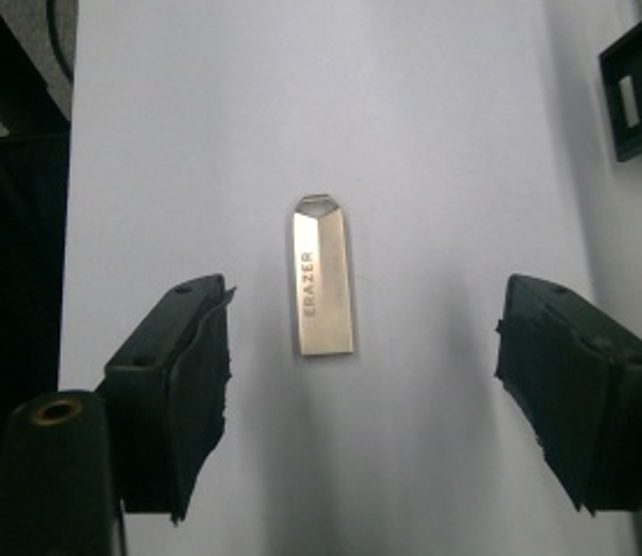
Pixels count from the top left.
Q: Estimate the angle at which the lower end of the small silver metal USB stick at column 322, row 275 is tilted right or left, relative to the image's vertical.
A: 3° right
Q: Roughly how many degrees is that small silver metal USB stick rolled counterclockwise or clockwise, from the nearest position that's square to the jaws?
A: 3° counterclockwise
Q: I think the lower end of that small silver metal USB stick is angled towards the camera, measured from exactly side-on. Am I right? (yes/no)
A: yes
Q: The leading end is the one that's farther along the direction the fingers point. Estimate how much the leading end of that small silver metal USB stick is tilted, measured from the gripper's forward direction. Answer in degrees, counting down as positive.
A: -62
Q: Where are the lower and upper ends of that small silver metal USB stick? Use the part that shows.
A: column 326, row 354 and column 318, row 195
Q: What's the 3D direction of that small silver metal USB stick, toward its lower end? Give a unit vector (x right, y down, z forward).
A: (0.05, 0.98, -0.19)
